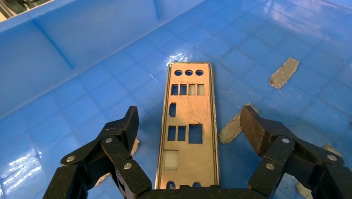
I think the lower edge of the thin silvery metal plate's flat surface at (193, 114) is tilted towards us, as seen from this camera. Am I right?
Yes.
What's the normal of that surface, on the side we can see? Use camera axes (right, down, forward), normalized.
x=-0.10, y=-0.56, z=-0.82
